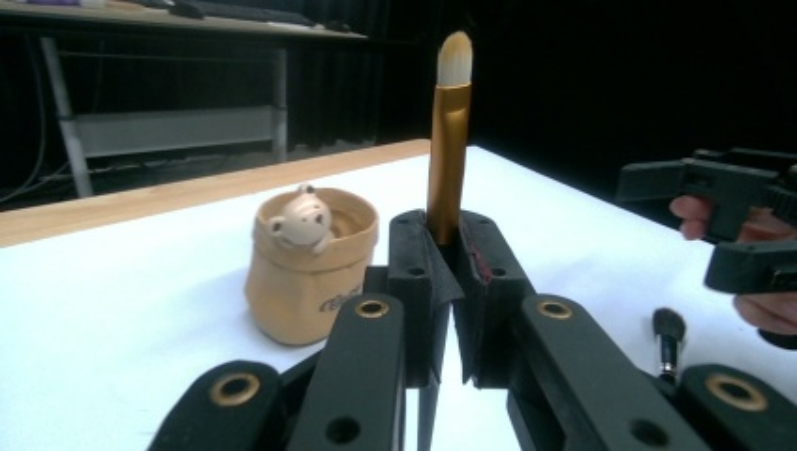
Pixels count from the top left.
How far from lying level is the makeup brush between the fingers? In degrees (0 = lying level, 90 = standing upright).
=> 78°
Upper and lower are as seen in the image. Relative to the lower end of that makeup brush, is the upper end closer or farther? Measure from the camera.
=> closer
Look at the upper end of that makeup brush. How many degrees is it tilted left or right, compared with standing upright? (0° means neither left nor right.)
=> left by 8°
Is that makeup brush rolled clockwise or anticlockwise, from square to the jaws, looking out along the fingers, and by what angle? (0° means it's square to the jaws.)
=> clockwise by 3°
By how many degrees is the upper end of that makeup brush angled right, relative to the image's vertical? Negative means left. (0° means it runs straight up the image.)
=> 5
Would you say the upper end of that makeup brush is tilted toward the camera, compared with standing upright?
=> nope
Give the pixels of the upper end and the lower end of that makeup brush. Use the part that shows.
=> (x=459, y=32) and (x=440, y=243)
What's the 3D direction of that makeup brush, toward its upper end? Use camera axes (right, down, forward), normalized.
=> [0.05, -0.94, -0.34]
